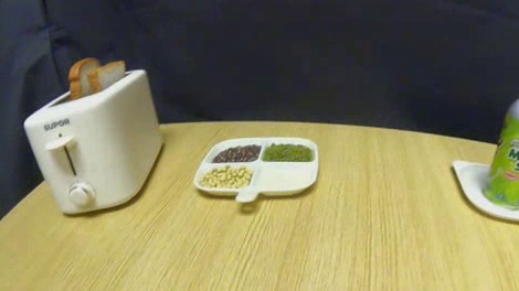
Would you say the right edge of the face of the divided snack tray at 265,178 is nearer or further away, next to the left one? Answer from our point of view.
nearer
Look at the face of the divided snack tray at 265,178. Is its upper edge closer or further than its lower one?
further
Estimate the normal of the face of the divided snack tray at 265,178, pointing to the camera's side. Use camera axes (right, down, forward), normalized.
x=-0.08, y=-0.92, z=-0.40
